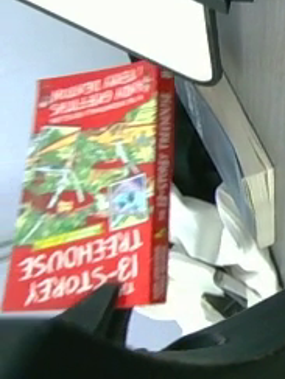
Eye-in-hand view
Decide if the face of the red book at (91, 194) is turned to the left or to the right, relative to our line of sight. to the left
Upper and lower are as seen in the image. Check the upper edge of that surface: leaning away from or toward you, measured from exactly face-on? away from me
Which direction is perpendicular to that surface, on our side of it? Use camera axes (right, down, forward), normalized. [-0.63, -0.18, -0.76]
